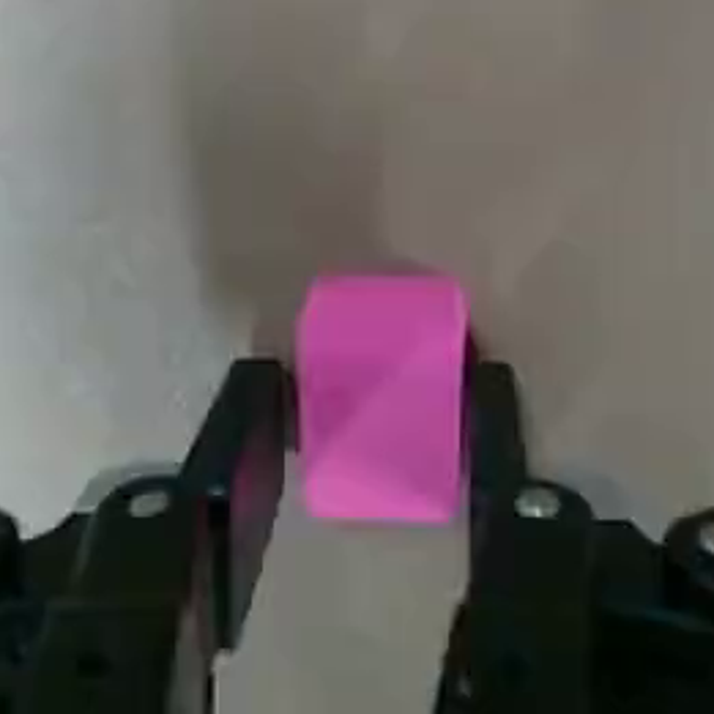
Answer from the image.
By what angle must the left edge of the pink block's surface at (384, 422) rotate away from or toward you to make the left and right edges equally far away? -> Turn it toward me by 5°
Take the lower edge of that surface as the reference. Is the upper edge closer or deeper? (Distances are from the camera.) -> Closer
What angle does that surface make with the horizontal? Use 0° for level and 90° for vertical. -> 4°
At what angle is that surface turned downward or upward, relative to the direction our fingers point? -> Down by 1°
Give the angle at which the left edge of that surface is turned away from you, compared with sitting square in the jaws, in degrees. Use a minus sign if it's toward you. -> 1
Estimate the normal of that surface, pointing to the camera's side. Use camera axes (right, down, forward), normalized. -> x=-0.10, y=0.40, z=-0.91
